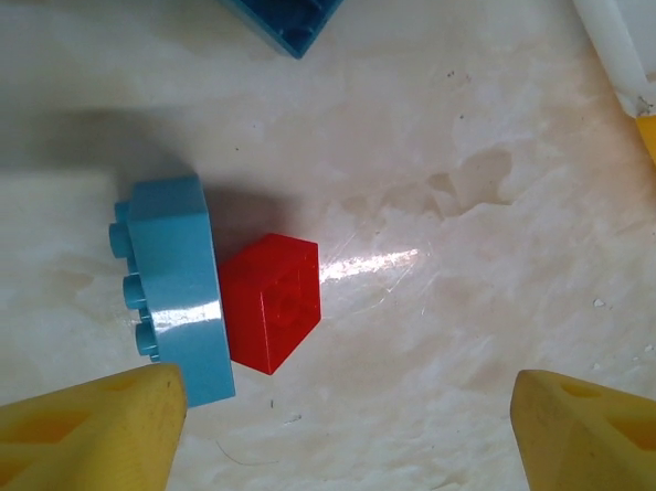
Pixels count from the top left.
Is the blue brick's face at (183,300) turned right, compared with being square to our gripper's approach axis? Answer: Yes.
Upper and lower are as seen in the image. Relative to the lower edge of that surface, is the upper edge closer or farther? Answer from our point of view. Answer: Closer.
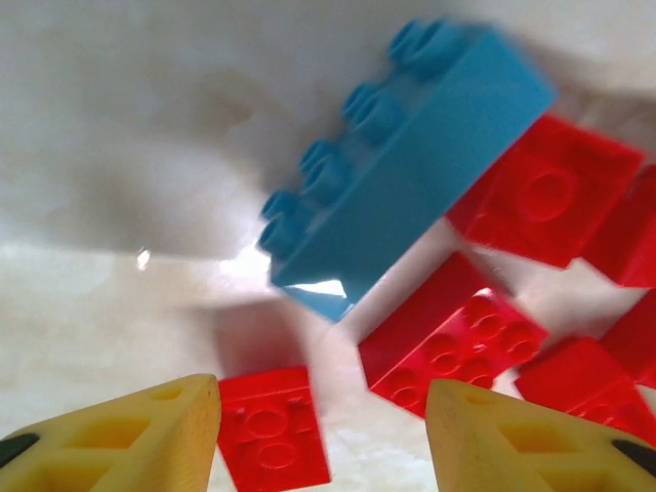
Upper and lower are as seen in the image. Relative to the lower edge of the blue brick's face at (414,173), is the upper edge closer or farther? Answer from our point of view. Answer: Closer.
